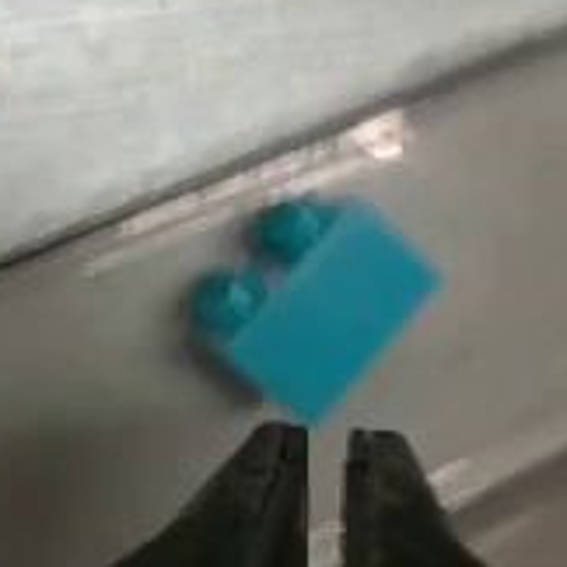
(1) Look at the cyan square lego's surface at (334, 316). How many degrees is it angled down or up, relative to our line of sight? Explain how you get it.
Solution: Normal (right, down, forward): [0.19, 0.03, -0.98]
Result: 3 deg down
